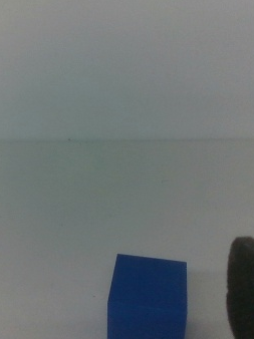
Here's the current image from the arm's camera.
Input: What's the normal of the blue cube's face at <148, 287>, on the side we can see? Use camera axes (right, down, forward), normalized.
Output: (0.05, -0.88, -0.47)
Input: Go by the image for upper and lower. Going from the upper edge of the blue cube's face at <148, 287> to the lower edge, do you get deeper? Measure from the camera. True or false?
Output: False.
